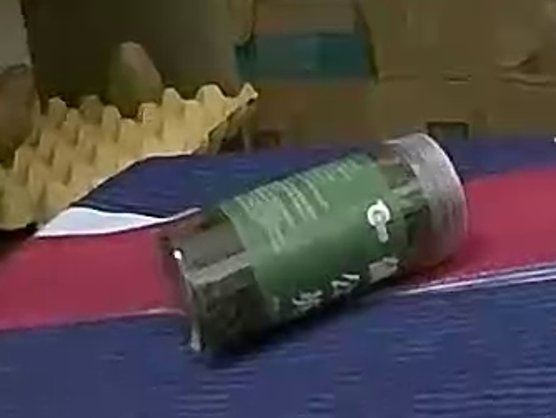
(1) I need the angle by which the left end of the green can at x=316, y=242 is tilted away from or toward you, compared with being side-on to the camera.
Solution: Toward by 20 degrees.
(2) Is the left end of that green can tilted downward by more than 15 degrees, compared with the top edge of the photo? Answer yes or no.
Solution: Yes.
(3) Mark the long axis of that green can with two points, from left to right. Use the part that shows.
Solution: x=175, y=306 and x=460, y=180
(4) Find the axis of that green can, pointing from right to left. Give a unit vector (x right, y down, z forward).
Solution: [-0.88, 0.35, -0.31]
